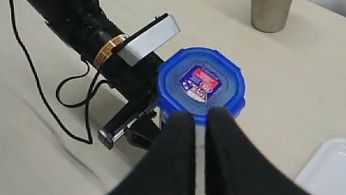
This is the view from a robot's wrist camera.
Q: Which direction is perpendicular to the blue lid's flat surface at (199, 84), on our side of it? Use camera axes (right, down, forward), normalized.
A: x=-0.01, y=-0.61, z=-0.79
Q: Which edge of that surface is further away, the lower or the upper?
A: Upper.
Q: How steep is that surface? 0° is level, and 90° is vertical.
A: 4°.
